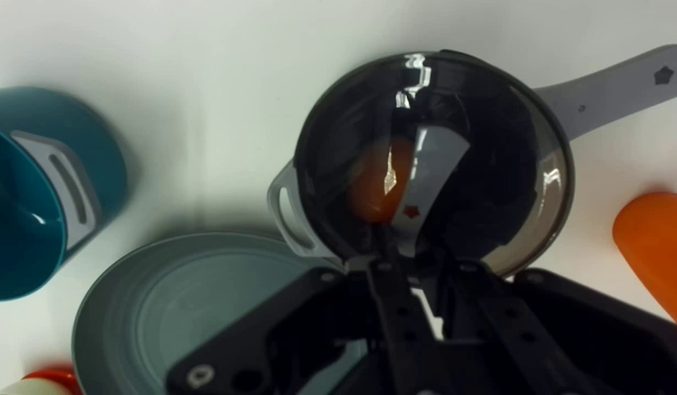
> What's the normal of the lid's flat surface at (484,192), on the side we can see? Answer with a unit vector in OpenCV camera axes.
x=-0.10, y=0.30, z=-0.95
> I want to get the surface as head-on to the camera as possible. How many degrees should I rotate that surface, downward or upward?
Turn it upward by 17 degrees.
